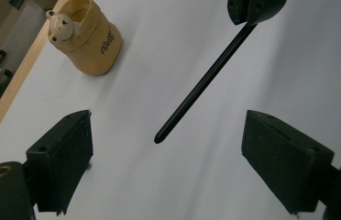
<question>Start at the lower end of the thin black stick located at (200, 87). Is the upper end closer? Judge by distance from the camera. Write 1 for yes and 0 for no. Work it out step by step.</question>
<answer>Ends: upper (252, 22); lower (155, 142)
Axis, lower to upper (right, down, forward): (0.62, -0.78, 0.10)
Result: 0</answer>
